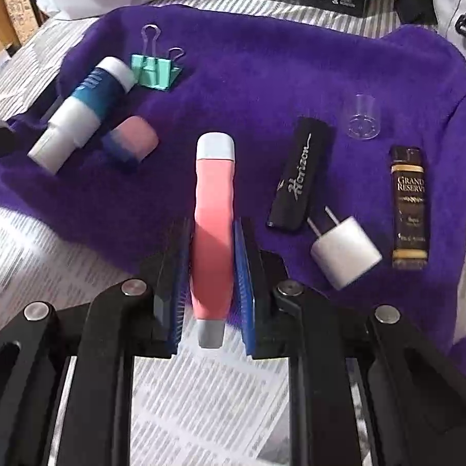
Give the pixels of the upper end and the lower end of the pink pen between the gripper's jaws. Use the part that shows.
(216,132) and (211,348)

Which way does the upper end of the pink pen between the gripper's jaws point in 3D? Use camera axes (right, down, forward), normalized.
(0.01, -0.99, 0.14)

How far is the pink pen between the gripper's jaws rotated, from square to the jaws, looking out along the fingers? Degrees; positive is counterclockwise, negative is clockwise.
-2

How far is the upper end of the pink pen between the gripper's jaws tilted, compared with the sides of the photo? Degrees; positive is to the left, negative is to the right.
-1

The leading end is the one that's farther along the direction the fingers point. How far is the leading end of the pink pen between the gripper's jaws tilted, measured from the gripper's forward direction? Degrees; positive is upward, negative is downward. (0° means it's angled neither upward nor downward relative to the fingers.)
52

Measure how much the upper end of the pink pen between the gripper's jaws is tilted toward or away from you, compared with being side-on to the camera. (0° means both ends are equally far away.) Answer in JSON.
{"direction": "away", "degrees": 7}

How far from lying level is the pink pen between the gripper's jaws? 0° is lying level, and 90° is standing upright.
8°

